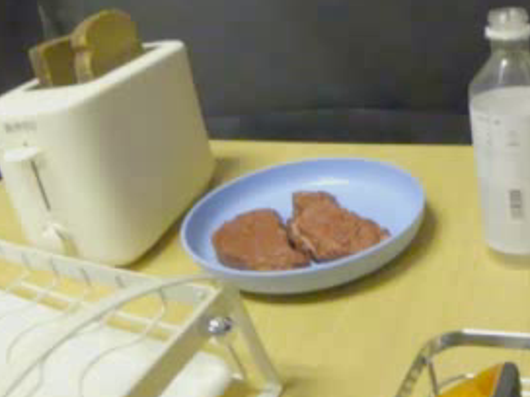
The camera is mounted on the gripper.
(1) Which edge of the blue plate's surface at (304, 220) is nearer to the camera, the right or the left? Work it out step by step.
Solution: Normal (right, down, forward): [-0.28, -0.85, -0.45]
Result: the right edge
